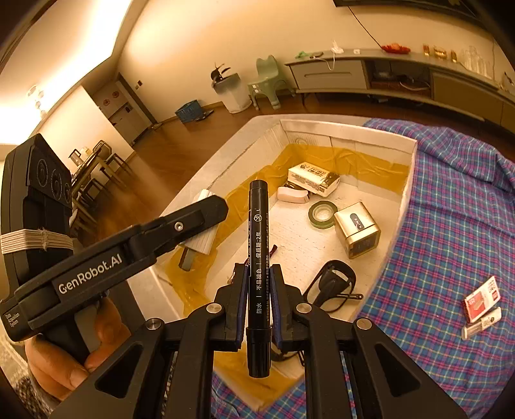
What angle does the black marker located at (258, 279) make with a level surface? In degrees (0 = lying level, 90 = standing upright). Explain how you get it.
Ends: upper (257, 180); lower (259, 377)
Axis, lower to upper (right, down, forward): x=-0.01, y=-0.90, z=0.43
Up: x=-0.41, y=-0.60, z=-0.69
Result: 14 degrees
